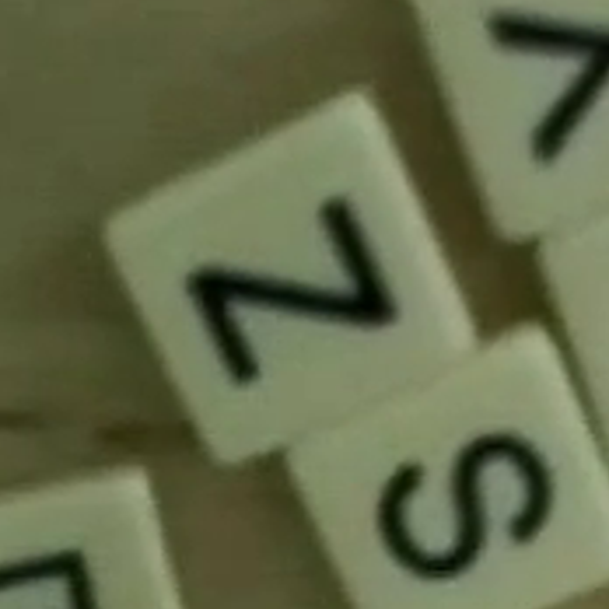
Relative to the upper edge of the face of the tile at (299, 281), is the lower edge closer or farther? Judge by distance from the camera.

Farther.

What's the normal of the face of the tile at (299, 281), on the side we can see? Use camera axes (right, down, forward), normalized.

[0.03, 0.29, -0.96]

